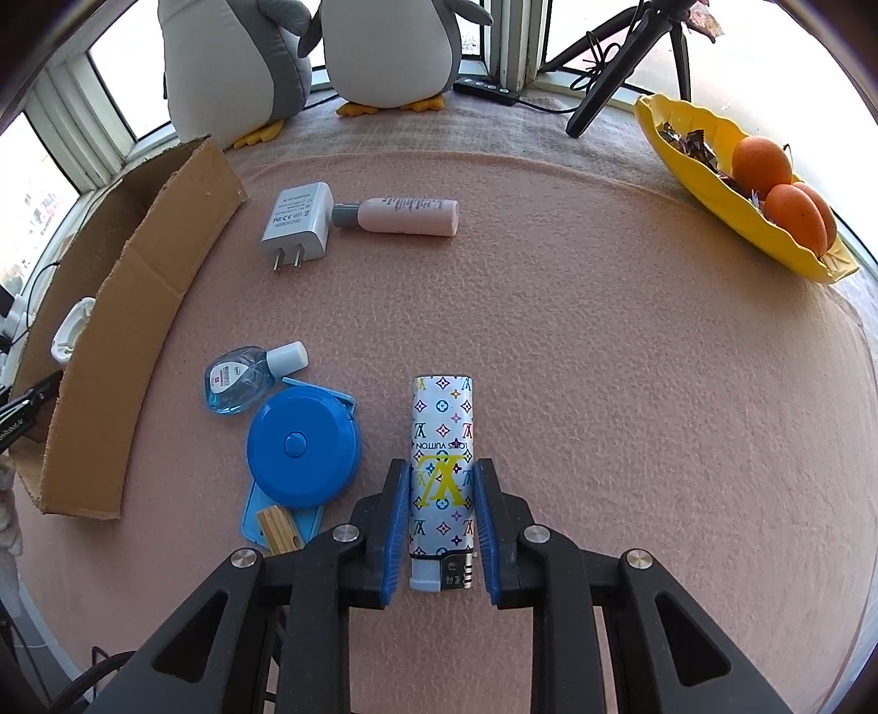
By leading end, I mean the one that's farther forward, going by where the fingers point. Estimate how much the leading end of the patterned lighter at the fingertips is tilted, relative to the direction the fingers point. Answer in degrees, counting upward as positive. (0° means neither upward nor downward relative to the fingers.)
58
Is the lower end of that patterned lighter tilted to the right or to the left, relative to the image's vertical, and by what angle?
0°
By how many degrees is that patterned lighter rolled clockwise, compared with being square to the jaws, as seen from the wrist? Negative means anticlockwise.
0
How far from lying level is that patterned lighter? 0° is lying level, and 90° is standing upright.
3°
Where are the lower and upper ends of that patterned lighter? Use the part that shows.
(442, 591) and (442, 375)
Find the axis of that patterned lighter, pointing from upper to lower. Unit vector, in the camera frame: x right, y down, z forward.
(0.00, 0.93, -0.36)
